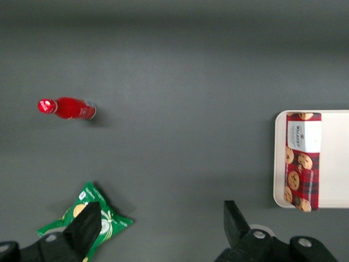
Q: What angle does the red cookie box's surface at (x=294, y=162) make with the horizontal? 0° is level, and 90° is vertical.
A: 88°
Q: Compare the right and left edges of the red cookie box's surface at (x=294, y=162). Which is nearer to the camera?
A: right
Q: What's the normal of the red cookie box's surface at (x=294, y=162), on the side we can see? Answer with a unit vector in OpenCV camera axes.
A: [-1.00, 0.04, -0.03]
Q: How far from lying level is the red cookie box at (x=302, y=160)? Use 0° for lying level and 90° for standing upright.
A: 4°
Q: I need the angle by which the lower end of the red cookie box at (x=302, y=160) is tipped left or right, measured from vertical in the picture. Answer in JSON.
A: {"direction": "left", "degrees": 3}
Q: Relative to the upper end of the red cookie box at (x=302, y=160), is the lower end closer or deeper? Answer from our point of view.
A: deeper
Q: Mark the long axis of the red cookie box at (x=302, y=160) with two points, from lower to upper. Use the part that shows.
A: (x=299, y=210) and (x=304, y=112)
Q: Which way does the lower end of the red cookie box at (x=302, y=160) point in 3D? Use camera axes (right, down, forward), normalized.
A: [0.04, 0.99, 0.13]
